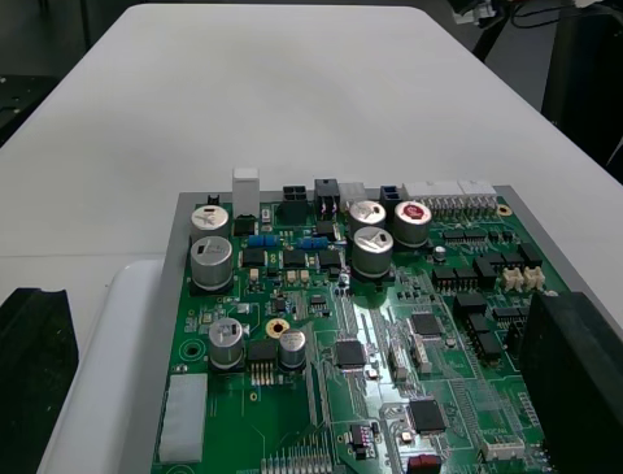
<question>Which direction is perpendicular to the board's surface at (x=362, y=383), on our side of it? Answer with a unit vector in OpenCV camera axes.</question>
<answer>(0.05, -0.76, -0.65)</answer>
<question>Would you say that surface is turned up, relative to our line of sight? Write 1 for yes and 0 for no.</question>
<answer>1</answer>
